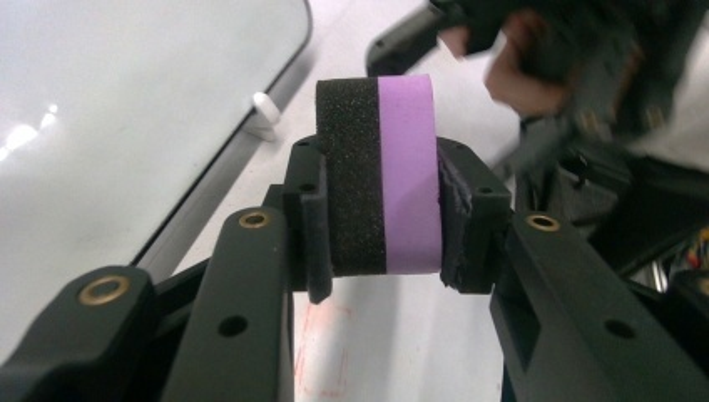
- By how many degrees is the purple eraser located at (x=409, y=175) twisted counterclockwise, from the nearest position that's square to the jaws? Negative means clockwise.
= 3
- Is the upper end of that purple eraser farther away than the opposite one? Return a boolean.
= true
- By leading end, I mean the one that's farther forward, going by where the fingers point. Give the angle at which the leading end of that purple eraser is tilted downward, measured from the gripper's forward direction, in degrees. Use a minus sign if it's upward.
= -65
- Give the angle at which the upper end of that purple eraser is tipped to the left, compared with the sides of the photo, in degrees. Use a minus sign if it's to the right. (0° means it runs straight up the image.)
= 4
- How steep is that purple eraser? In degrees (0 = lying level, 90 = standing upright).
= 25 deg
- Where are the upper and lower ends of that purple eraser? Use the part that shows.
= (x=401, y=75) and (x=416, y=273)
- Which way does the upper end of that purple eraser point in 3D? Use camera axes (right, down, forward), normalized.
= [-0.05, -0.99, 0.13]
